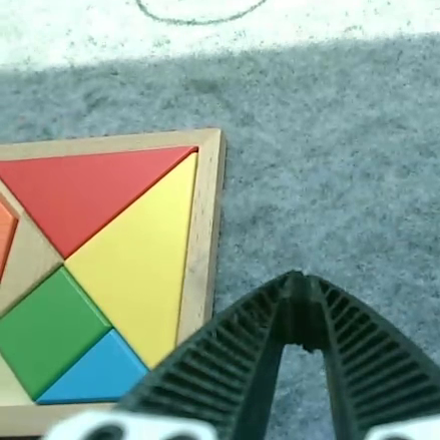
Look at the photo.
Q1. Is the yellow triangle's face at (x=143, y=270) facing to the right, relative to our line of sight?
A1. no

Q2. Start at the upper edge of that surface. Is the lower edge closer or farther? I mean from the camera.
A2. closer

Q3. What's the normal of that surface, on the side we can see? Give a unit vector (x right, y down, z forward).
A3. [-0.29, -0.39, -0.87]

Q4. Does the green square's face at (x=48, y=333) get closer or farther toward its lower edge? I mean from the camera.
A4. closer

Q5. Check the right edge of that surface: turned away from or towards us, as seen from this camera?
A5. towards

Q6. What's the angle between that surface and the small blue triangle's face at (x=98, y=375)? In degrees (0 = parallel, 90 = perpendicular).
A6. 1°

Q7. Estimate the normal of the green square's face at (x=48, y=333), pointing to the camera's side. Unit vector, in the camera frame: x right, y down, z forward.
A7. [-0.29, -0.37, -0.88]

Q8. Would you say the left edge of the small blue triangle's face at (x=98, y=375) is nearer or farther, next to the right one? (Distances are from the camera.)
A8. farther

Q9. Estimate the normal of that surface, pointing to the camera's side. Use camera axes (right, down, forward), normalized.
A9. [-0.30, -0.38, -0.88]

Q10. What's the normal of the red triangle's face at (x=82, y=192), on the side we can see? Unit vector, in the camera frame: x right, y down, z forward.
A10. [-0.31, -0.41, -0.86]

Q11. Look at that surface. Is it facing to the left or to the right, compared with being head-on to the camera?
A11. left

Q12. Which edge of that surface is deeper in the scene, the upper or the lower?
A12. the upper edge

